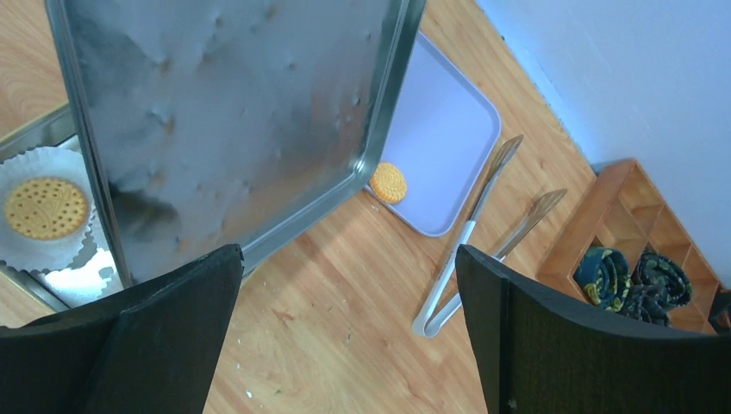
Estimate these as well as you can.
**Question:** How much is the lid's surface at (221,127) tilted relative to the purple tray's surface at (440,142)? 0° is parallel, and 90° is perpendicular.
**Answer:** 55°

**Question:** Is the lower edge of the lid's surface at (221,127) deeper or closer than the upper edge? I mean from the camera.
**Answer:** Deeper

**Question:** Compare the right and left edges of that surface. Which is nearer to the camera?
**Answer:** The left edge

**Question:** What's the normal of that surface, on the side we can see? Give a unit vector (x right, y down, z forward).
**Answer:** x=0.72, y=0.56, z=-0.42

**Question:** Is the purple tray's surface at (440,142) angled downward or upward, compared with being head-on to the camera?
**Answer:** Upward

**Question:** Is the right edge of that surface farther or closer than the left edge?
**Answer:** Farther

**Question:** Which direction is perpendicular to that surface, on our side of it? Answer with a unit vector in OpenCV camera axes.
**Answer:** x=0.42, y=-0.18, z=-0.89

